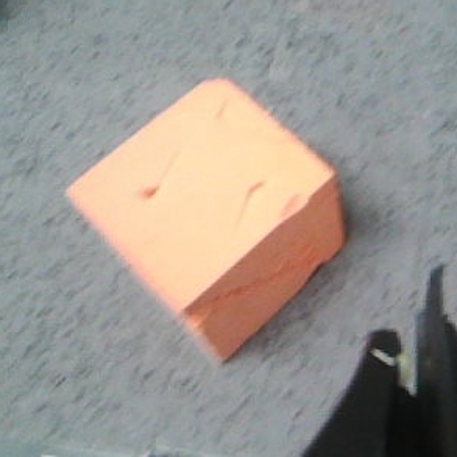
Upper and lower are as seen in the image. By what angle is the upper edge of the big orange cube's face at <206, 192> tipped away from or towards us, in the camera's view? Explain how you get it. Normal (right, down, forward): x=-0.19, y=-0.42, z=-0.89
Result: Away by 28 degrees
